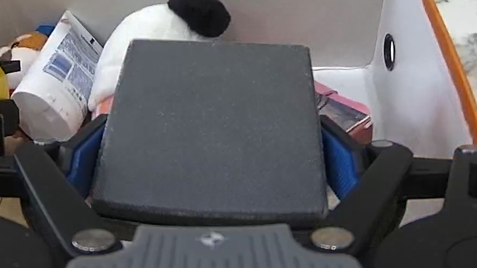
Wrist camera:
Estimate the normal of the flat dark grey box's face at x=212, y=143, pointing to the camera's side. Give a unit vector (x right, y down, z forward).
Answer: x=0.01, y=-0.51, z=-0.86
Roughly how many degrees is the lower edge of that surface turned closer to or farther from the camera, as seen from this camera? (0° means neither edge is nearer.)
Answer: closer to the camera by 29 degrees
